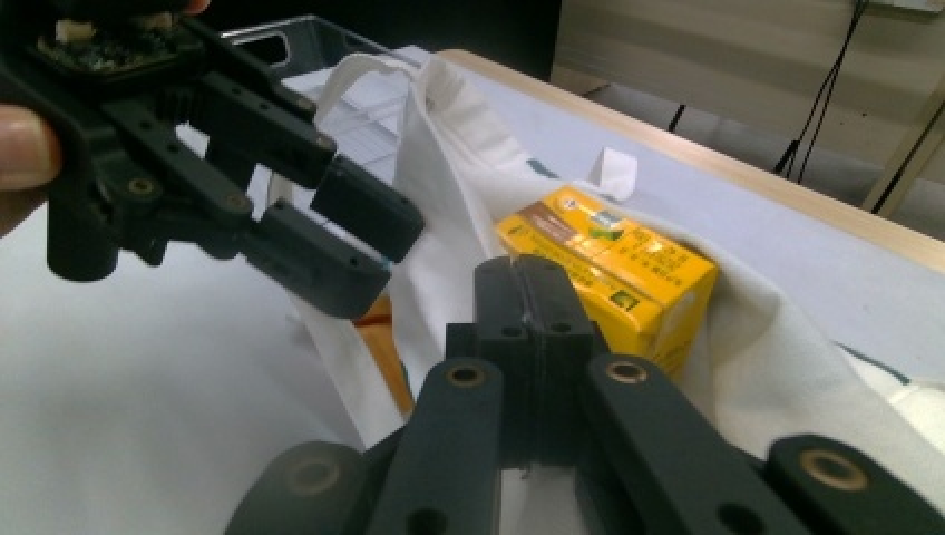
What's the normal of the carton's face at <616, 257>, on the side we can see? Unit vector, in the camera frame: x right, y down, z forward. [-0.07, -0.72, -0.69]
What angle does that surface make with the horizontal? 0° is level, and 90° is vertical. 3 degrees
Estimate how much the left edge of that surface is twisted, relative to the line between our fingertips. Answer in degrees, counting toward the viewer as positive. -4
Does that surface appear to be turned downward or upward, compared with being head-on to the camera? Up
